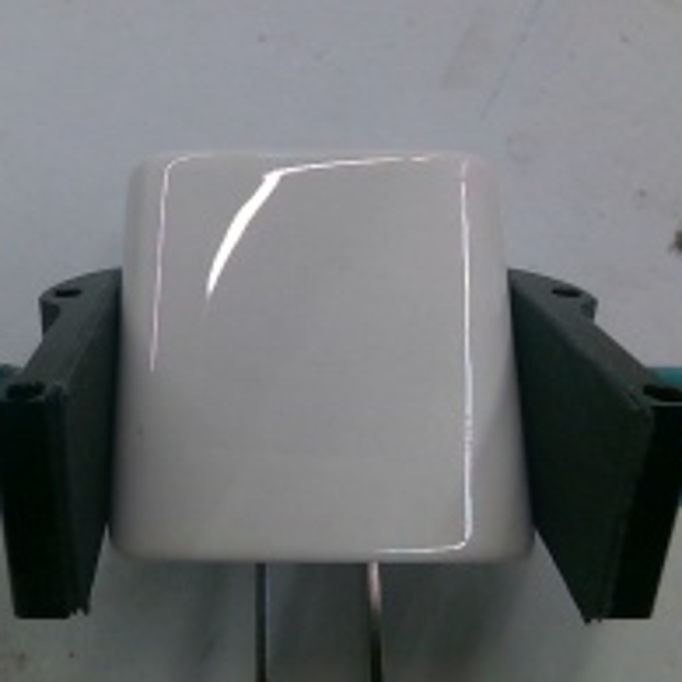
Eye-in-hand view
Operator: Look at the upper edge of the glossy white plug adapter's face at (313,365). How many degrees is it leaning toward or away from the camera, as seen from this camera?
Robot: 12 degrees away
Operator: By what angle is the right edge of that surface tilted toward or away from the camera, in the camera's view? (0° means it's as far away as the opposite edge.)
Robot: 3 degrees away
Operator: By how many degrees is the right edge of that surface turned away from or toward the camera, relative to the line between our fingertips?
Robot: 3 degrees toward
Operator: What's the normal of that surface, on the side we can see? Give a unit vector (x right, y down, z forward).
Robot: [0.08, -0.25, -0.97]
